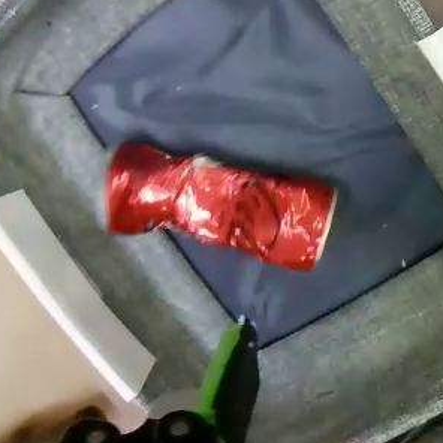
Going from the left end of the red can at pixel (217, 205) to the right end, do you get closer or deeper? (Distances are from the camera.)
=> Closer
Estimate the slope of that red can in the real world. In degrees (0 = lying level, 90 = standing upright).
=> 2°
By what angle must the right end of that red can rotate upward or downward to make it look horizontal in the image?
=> Turn it 13° up
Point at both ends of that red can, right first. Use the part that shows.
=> (329, 231) and (105, 179)
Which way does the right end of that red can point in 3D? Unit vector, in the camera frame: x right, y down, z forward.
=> [0.96, 0.22, -0.16]
